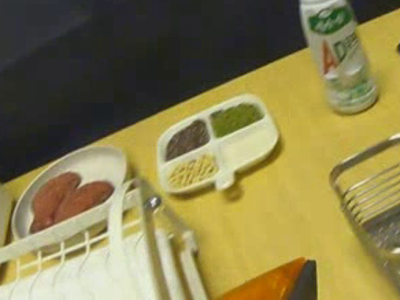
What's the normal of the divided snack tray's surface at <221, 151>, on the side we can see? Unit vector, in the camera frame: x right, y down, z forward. [-0.45, -0.69, -0.57]
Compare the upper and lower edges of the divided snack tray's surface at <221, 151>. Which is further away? Upper.
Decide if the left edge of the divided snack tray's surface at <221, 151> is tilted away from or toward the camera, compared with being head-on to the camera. Away.
